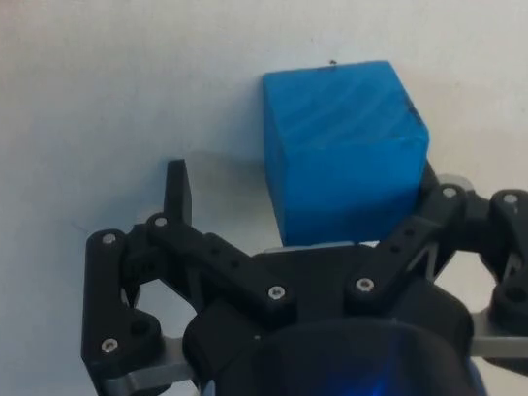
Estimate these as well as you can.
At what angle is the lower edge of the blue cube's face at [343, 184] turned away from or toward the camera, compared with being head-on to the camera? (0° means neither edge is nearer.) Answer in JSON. {"direction": "away", "degrees": 36}
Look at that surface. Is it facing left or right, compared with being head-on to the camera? right
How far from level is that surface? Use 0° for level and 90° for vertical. 5 degrees
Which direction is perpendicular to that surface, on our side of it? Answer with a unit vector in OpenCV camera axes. [0.09, 0.60, -0.79]
